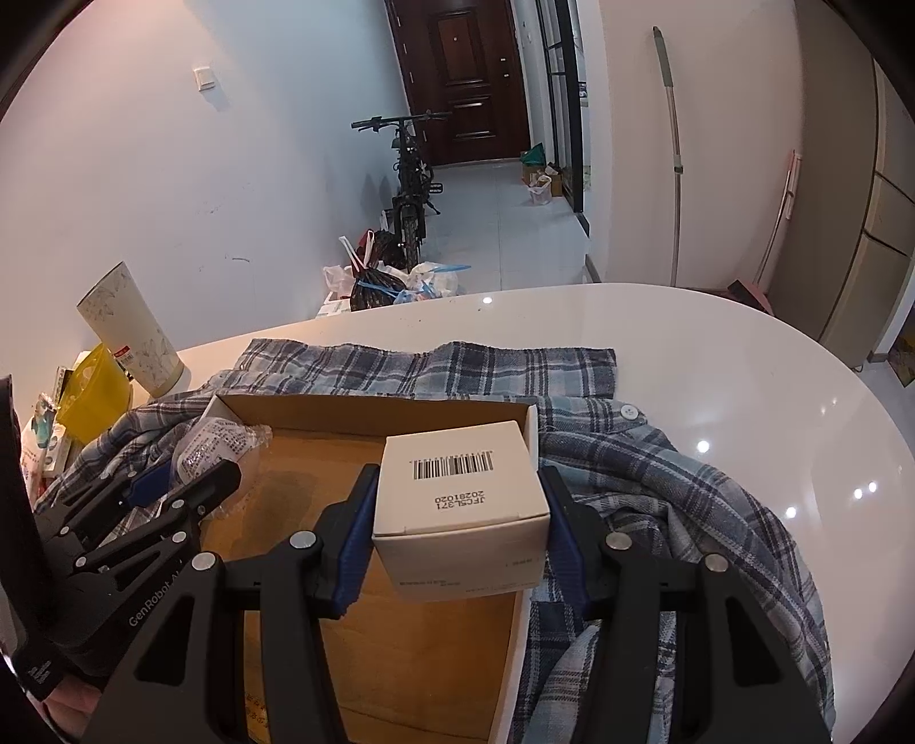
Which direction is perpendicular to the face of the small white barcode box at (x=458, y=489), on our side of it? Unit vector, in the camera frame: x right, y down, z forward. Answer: x=-0.07, y=-0.87, z=-0.49
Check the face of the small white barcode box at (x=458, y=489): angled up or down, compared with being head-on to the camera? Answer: up
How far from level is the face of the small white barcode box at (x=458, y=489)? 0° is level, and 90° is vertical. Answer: 17 degrees
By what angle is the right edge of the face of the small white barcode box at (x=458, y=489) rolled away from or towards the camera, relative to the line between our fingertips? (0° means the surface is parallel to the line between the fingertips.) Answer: towards by 4 degrees
